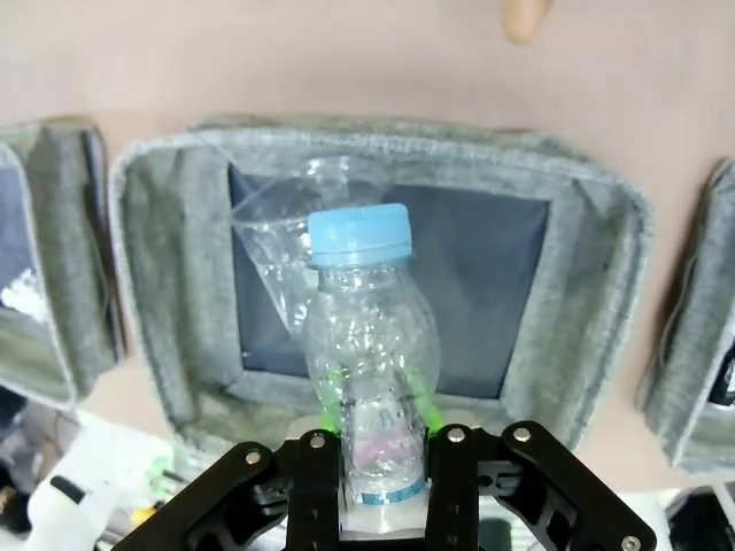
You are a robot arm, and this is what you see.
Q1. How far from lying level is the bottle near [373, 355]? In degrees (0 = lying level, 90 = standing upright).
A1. 31 degrees.

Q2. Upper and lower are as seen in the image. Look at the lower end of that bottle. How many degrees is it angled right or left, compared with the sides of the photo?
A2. 6 degrees right.

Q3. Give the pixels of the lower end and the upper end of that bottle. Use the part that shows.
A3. [387, 504] and [358, 207]

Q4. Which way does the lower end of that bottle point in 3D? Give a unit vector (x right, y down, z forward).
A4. [0.10, 0.98, -0.18]

